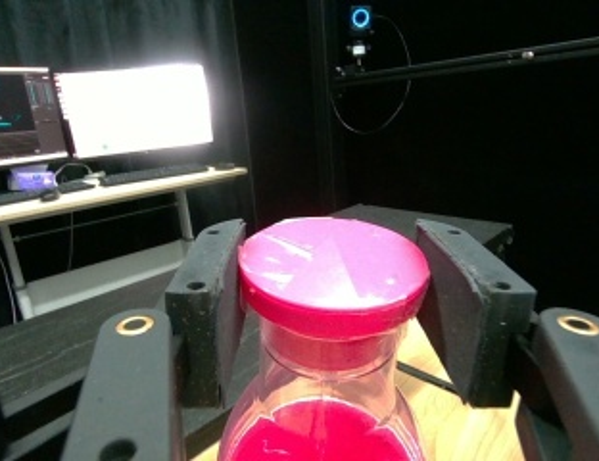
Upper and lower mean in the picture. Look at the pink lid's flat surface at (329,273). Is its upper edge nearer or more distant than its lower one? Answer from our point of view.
more distant
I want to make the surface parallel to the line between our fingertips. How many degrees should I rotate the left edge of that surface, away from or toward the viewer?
0°
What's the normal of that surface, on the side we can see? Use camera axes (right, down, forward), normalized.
[0.01, -0.92, -0.39]
